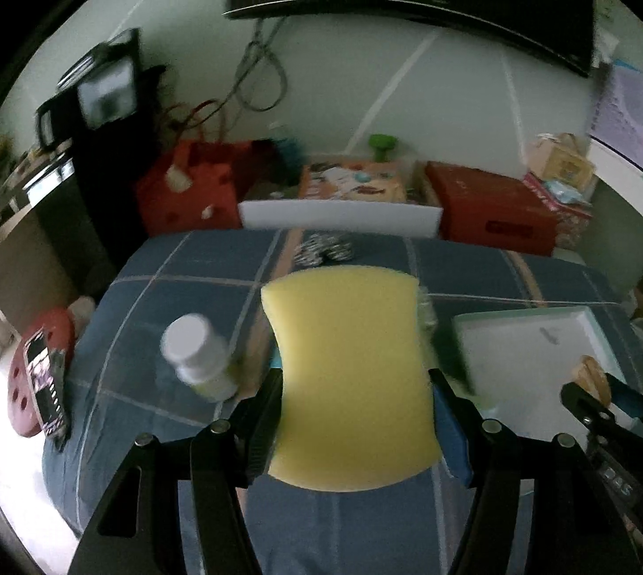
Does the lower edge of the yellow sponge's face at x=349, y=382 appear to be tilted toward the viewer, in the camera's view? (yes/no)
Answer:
Yes.
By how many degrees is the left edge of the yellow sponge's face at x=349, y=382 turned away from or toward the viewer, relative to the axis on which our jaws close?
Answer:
5 degrees toward the viewer.
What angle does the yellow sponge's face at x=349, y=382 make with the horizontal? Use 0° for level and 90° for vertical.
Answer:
9 degrees.
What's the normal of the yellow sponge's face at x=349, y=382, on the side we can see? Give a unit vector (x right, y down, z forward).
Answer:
(0.01, -0.59, -0.81)
